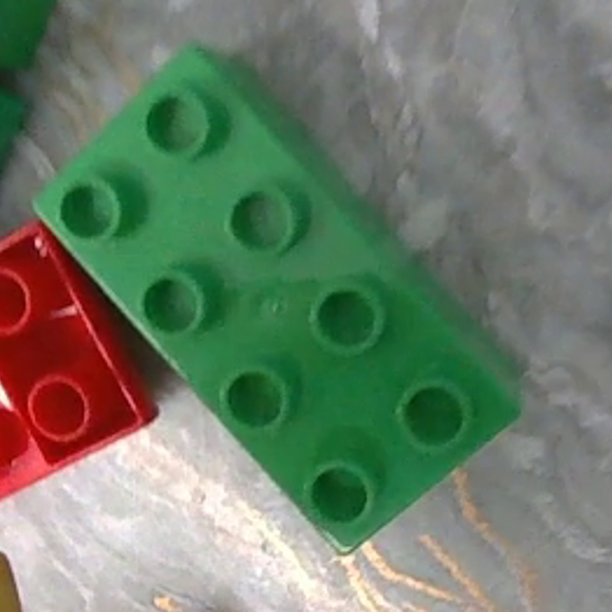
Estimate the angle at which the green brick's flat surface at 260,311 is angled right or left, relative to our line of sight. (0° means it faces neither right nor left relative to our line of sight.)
18 degrees left
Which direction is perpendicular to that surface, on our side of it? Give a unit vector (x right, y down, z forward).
[-0.25, 0.18, -0.95]
